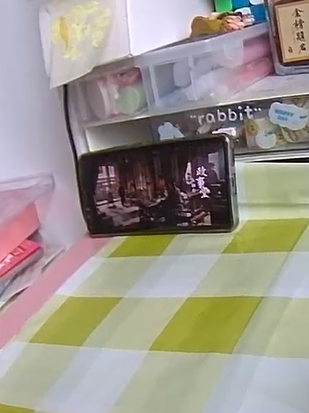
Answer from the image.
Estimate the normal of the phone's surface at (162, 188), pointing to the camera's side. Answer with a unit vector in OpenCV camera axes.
(-0.58, 0.21, -0.79)
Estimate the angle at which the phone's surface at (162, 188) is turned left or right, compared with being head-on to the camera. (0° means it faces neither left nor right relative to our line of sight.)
left by 35 deg
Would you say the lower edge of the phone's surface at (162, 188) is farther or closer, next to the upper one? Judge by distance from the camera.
farther
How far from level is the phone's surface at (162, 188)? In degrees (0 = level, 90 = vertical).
77 deg
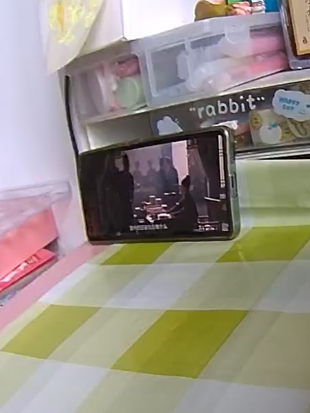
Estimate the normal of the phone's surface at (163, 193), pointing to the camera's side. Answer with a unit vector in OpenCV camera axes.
(-0.66, 0.15, -0.73)
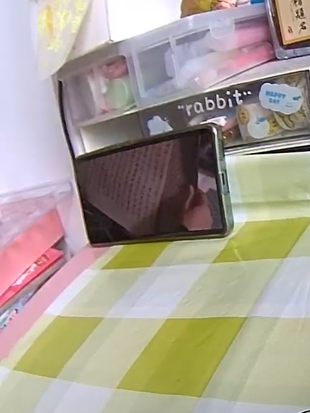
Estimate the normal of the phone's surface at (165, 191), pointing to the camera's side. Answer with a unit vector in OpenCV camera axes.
(-0.66, 0.22, -0.72)
